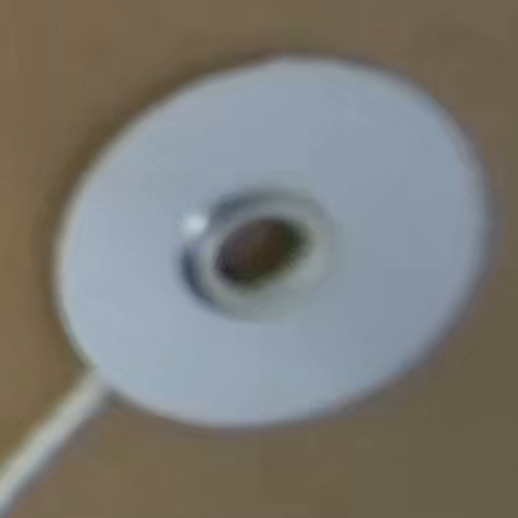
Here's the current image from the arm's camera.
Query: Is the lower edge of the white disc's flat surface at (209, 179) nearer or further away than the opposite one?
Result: further away
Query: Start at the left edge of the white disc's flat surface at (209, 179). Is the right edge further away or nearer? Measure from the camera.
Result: further away
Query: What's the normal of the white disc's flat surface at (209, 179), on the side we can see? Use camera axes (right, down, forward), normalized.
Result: (0.50, 0.35, -0.80)
